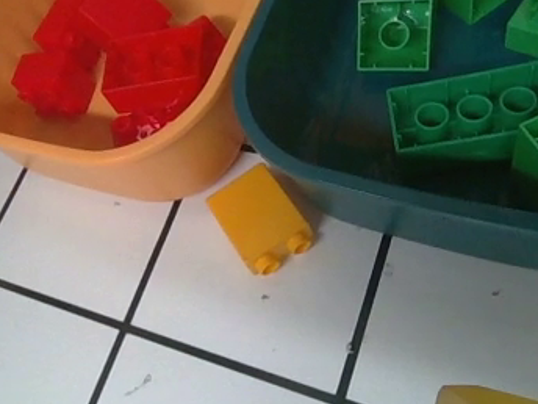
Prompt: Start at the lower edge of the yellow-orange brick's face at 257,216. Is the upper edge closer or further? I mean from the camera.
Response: Further.

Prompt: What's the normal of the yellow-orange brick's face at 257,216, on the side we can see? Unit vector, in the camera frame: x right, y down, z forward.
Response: x=-0.25, y=-0.43, z=-0.87

